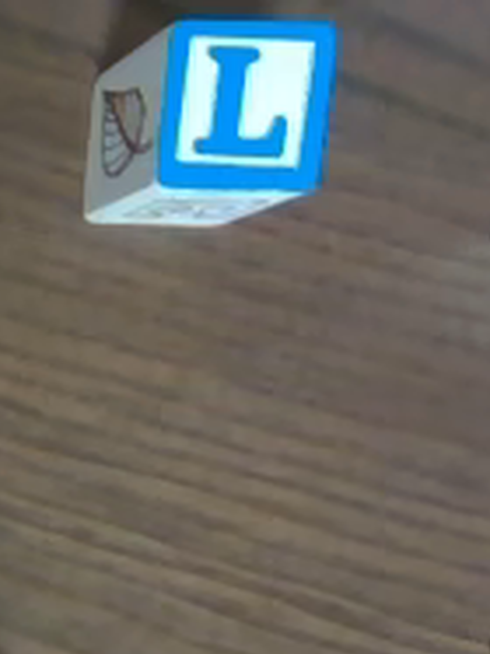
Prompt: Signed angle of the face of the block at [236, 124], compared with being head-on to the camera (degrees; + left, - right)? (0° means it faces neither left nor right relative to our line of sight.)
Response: -29

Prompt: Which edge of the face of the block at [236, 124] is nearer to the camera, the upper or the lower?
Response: the lower edge

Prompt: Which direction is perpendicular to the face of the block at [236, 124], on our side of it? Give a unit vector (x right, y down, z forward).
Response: (0.49, -0.09, -0.86)

